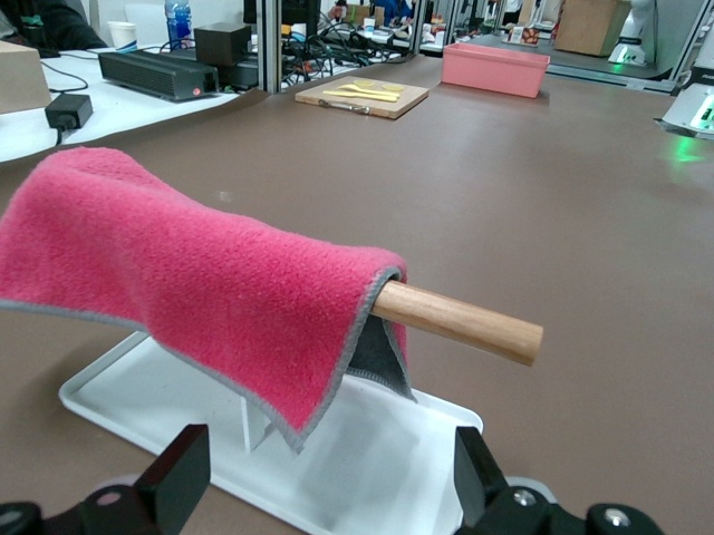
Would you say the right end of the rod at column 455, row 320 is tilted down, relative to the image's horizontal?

yes

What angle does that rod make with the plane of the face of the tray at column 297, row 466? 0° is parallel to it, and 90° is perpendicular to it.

2 deg

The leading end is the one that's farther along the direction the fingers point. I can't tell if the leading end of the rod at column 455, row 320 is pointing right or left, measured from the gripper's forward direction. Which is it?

left

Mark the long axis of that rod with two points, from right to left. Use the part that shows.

column 540, row 349 and column 377, row 294

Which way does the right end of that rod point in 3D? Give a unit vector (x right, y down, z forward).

[0.92, 0.30, -0.26]

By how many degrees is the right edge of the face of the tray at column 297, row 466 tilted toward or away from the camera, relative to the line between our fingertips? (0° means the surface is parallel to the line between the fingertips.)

6 deg away from the camera

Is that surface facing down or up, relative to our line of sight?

up

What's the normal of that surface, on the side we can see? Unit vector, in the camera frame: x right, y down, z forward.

[0.08, -0.84, -0.53]

